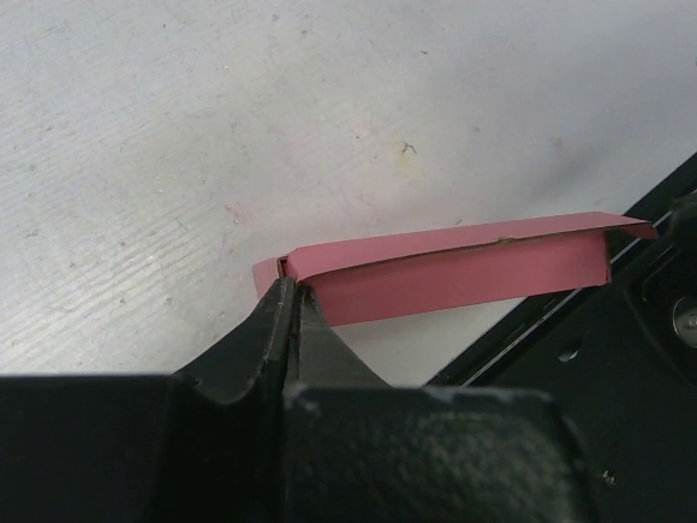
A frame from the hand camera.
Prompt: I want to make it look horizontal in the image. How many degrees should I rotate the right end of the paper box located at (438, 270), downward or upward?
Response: Turn it downward by 8°.

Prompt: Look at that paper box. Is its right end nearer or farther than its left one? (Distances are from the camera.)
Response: Farther.

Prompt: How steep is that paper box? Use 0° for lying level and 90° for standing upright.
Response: 2°.

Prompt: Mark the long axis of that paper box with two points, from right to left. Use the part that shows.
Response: (657, 240) and (256, 294)

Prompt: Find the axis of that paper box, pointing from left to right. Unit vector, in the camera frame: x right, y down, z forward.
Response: x=0.95, y=-0.12, z=0.27

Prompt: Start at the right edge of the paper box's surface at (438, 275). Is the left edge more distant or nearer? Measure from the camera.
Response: Nearer.

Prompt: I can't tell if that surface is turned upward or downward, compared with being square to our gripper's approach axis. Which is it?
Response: Upward.

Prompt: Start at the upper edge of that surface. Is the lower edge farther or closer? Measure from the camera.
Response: Farther.

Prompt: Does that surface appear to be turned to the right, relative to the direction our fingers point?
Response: Yep.

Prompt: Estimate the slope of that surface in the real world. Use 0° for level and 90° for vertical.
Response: 26°.

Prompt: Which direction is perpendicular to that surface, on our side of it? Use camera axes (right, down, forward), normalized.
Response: x=0.31, y=0.33, z=-0.89

